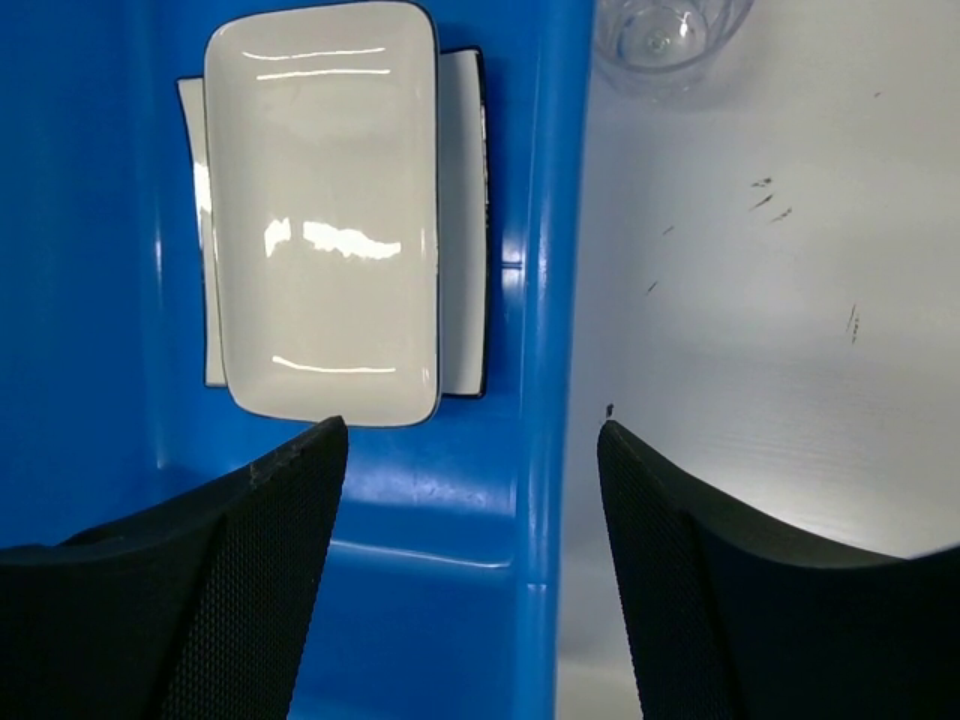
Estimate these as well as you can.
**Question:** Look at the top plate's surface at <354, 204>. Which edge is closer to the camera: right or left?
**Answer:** The right edge

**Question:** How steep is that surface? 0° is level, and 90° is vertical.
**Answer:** 2 deg

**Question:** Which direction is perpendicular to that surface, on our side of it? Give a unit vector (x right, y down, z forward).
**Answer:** (-0.26, 0.16, -0.95)

